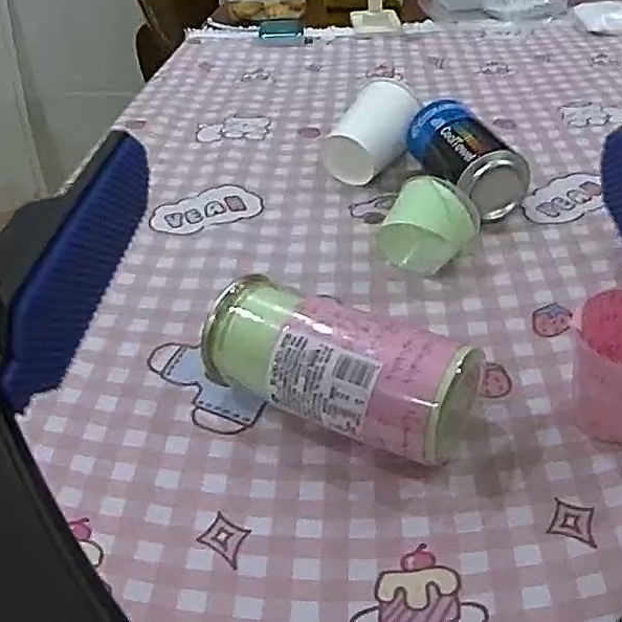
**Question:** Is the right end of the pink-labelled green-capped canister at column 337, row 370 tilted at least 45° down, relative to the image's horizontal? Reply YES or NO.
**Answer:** NO

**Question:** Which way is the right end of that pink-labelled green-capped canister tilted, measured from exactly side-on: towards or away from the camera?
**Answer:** Towards the camera

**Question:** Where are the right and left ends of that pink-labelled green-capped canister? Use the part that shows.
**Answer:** column 470, row 416 and column 209, row 313

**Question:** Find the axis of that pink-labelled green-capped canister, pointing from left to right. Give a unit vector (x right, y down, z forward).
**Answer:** x=0.82, y=0.33, z=-0.47

